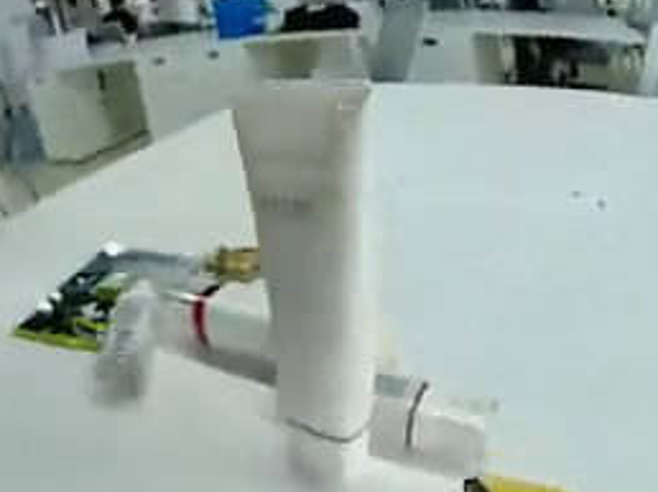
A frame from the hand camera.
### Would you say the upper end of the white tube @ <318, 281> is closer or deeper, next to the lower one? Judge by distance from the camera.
Closer

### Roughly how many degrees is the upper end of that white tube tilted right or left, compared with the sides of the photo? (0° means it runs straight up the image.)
5° left

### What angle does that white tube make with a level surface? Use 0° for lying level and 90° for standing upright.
87°

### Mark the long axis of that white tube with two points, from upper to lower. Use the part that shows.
<293, 82> and <328, 480>

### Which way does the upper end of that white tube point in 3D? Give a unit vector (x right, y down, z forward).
(-0.08, -0.92, -0.39)

